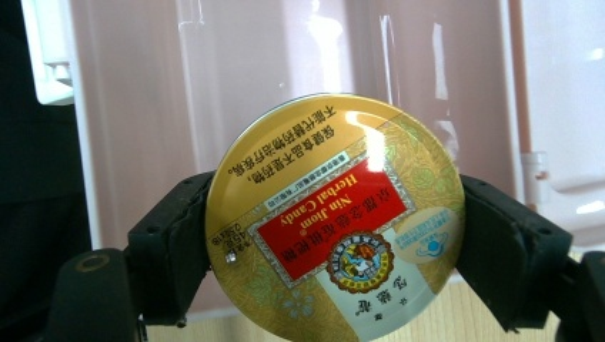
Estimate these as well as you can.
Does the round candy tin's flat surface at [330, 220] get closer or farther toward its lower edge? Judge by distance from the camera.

farther

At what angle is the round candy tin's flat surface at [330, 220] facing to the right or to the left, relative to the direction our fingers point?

2° right

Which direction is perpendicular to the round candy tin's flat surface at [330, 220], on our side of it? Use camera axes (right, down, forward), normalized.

[0.04, 0.11, -0.99]

